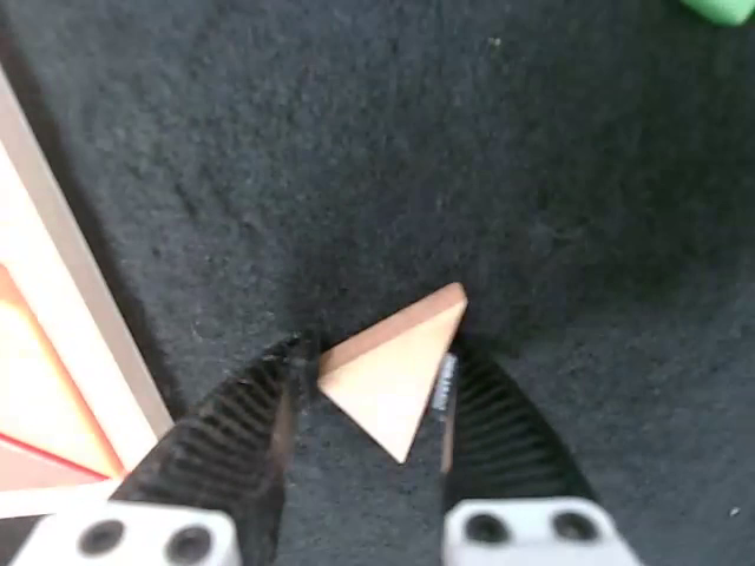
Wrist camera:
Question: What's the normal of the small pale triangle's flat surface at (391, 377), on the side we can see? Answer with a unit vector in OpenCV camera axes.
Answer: (0.01, 0.59, -0.81)

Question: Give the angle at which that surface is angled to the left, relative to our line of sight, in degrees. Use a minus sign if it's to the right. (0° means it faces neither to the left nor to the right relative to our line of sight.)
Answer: -2

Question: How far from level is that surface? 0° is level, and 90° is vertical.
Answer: 2 degrees

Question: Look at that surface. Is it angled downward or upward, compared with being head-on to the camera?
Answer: Down

